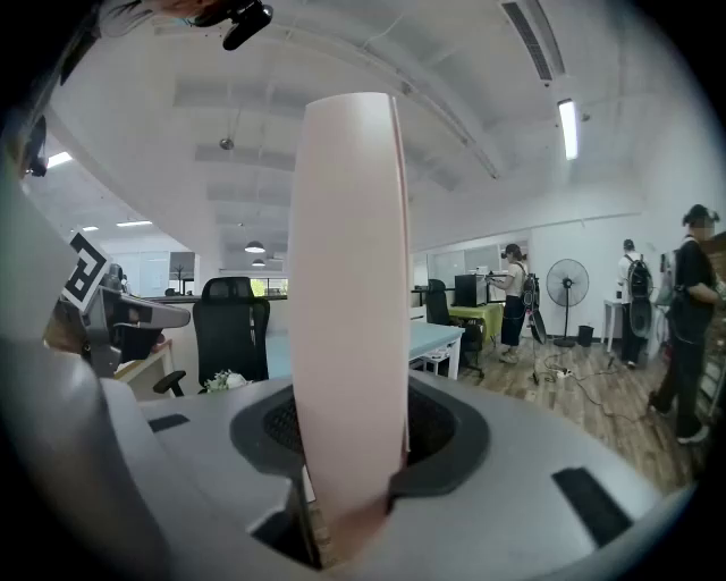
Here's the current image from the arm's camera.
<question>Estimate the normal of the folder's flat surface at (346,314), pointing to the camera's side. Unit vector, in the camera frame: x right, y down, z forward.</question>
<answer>[0.00, -0.01, -1.00]</answer>
